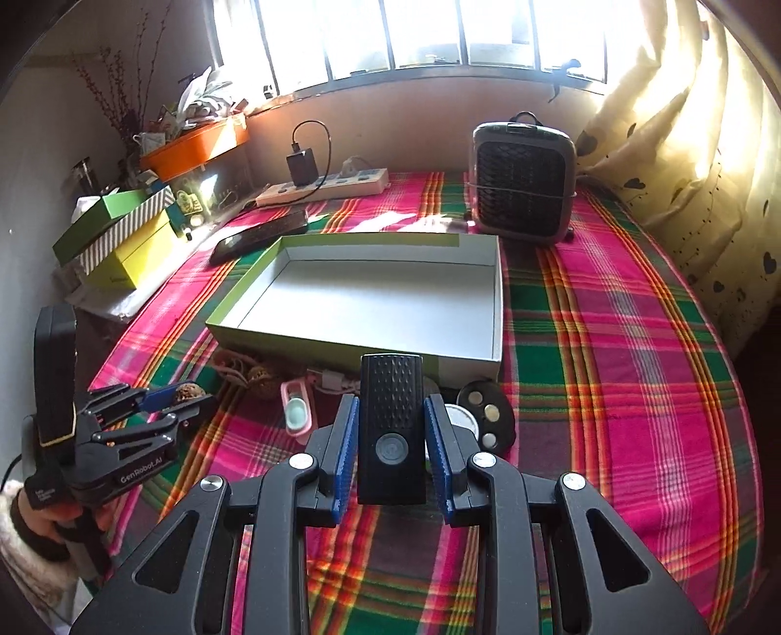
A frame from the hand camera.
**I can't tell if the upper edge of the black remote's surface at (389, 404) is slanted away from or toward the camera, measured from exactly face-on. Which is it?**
Away

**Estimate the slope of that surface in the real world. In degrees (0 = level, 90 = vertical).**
17°

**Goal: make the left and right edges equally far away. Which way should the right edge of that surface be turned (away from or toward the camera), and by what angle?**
Turn it away from the camera by 1°

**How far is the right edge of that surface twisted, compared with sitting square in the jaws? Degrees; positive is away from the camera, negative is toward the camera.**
-1

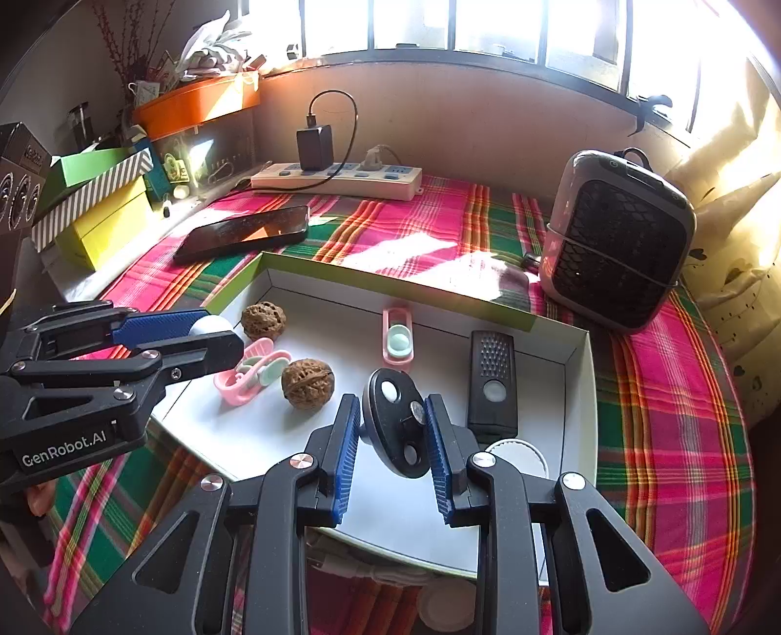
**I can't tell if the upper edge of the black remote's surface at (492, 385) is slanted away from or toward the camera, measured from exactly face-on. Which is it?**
Away

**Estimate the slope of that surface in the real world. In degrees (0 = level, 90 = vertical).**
3°

